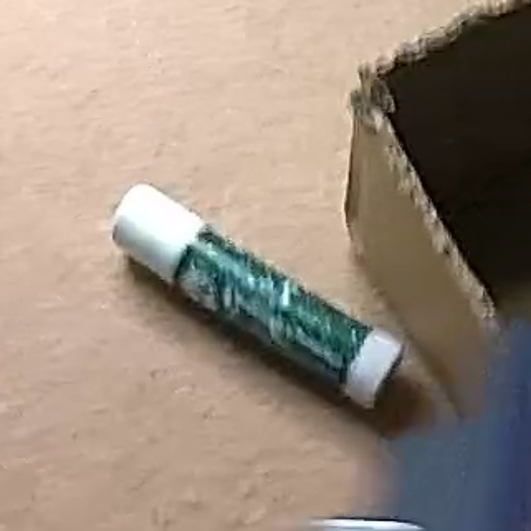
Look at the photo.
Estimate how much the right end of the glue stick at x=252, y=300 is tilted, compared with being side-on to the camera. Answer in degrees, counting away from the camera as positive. -14
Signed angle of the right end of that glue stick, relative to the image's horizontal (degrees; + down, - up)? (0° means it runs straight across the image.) 34
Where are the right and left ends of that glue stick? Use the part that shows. x=392, y=389 and x=116, y=206
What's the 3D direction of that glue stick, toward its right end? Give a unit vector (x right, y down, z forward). x=0.82, y=0.52, z=-0.25
